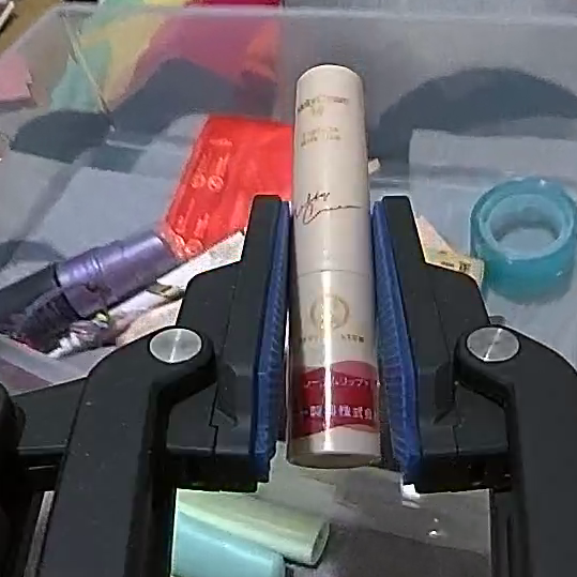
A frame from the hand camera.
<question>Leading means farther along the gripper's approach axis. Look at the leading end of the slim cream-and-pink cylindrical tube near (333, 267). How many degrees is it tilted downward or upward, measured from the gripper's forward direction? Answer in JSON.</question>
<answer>{"direction": "up", "degrees": 26}</answer>
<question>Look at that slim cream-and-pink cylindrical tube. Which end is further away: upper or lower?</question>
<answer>The upper end</answer>
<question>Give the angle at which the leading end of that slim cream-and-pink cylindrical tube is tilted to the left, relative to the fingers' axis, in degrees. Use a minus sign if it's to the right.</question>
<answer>1</answer>
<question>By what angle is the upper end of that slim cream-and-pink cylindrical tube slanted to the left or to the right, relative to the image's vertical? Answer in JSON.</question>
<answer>{"direction": "left", "degrees": 2}</answer>
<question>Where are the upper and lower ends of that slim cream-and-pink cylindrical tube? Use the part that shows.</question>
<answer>(327, 64) and (339, 468)</answer>
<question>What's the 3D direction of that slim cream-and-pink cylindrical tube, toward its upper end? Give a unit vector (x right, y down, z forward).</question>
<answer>[0.02, -0.88, 0.48]</answer>
